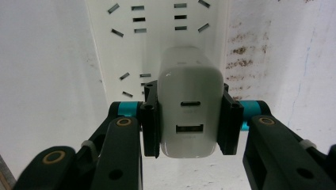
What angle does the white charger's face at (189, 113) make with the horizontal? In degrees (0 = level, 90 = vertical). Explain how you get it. Normal (right, down, forward): x=0.06, y=0.38, z=-0.92
Up: x=0.05, y=0.42, z=-0.91
Result: 2°
